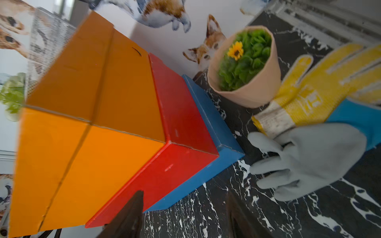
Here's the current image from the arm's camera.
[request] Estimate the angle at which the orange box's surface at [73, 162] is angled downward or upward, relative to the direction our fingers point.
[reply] down by 22 degrees
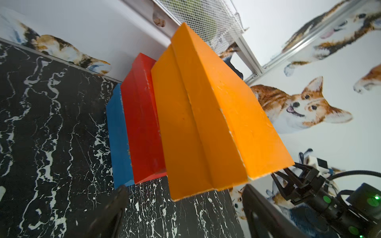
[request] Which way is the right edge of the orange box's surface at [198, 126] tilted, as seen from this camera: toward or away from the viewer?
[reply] toward
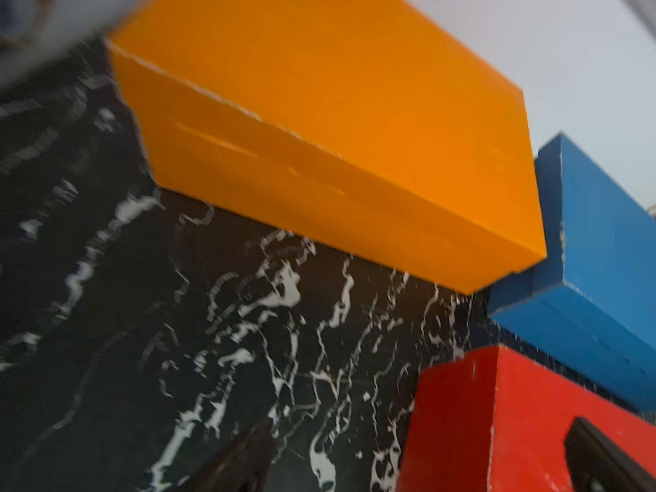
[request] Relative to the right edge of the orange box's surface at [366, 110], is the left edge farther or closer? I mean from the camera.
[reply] closer
